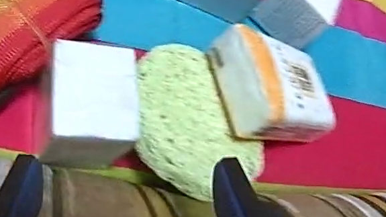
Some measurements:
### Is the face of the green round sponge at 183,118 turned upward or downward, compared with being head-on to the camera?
Up.

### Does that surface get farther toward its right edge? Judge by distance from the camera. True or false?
True.

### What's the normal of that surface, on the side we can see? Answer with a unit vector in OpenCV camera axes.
(0.49, -0.49, -0.72)

